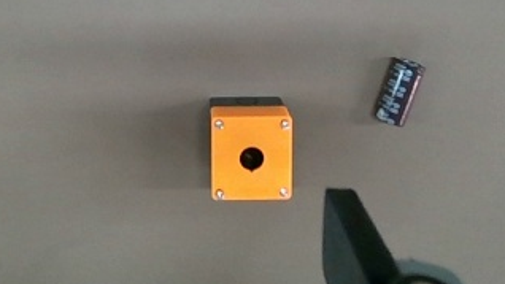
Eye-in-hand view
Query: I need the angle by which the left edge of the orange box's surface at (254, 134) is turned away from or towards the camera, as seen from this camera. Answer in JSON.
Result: {"direction": "towards", "degrees": 6}
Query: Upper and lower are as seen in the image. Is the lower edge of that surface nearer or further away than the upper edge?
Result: Further away
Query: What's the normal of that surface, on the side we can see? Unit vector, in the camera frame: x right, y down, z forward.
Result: x=0.09, y=0.35, z=-0.93
